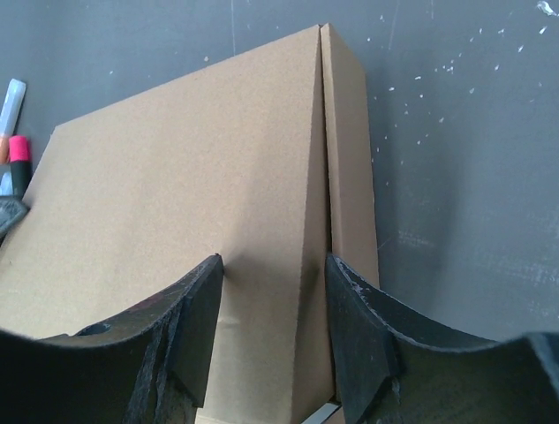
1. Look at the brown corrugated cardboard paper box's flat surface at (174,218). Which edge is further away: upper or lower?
Upper
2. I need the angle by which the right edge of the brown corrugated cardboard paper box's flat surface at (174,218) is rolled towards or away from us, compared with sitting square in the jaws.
30° towards
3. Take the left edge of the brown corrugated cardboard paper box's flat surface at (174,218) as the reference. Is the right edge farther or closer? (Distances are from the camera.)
Closer
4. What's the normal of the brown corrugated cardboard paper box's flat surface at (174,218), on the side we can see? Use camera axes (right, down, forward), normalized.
[-0.49, -0.30, -0.82]
